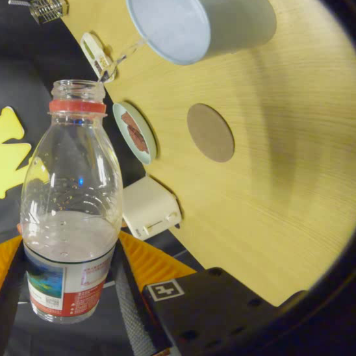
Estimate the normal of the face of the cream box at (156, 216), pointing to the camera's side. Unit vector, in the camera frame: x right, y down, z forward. [0.47, 0.29, -0.84]
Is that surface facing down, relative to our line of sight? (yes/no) Yes
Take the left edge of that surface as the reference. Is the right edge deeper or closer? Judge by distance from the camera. Deeper
